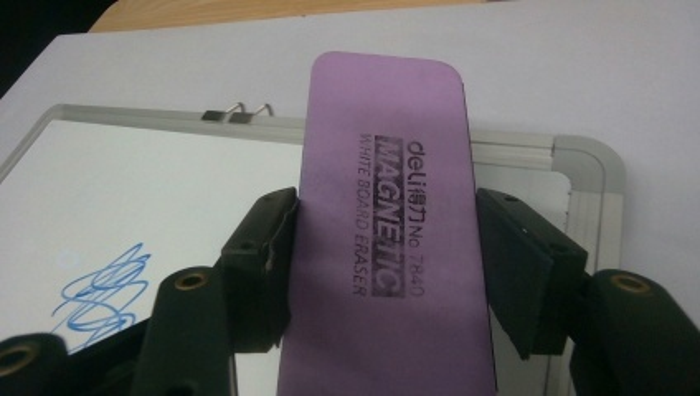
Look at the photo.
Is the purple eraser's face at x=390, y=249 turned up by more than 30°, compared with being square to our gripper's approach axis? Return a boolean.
true
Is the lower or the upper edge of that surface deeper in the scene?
the upper edge
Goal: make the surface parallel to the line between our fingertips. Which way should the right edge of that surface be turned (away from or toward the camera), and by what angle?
turn it 1° toward the camera
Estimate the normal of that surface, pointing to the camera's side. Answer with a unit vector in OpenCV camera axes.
x=0.02, y=-0.39, z=-0.92
